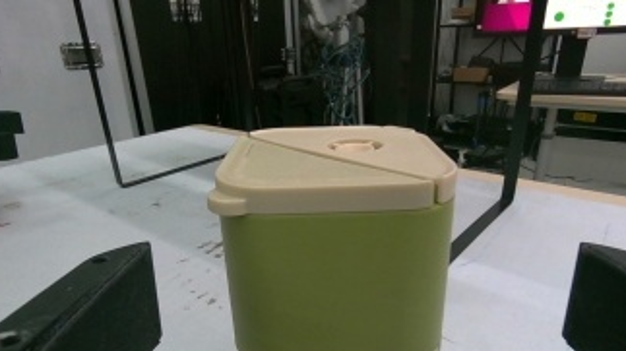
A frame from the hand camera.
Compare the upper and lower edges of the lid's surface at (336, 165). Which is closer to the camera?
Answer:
The lower edge
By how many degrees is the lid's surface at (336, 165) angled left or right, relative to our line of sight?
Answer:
Left by 2°
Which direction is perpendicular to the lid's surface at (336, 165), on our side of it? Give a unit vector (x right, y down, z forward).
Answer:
(-0.03, -0.95, -0.32)
